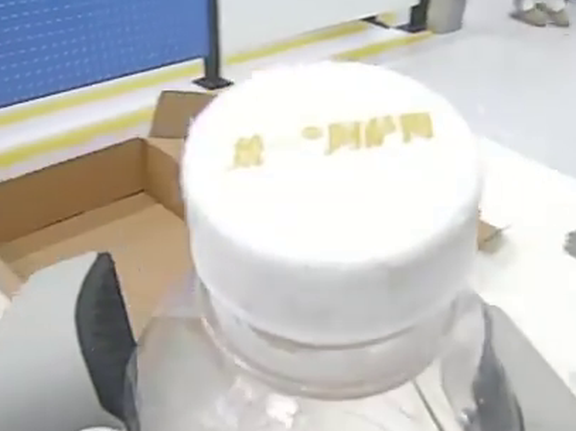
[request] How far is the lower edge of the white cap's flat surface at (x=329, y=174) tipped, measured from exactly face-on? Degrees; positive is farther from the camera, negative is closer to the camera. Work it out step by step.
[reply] Normal (right, down, forward): (-0.05, -0.65, -0.76)
Result: -44
